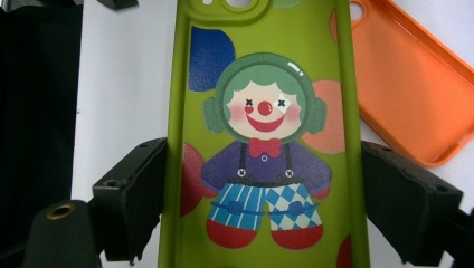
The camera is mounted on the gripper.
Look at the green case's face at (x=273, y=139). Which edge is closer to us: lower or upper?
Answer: lower
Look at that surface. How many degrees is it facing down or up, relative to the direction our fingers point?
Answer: up by 29°
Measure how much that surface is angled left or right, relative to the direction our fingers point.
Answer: left by 2°
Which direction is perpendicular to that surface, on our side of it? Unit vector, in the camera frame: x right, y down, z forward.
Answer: (-0.02, -0.19, -0.98)
